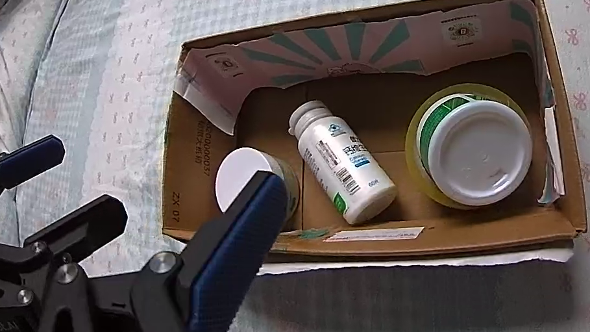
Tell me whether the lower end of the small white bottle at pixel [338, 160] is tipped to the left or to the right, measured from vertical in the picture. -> to the right
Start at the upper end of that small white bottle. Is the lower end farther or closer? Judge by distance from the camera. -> closer
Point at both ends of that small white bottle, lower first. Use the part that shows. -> [378, 213] and [300, 105]
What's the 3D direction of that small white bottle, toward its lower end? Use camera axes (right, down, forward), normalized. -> x=0.47, y=0.74, z=-0.48
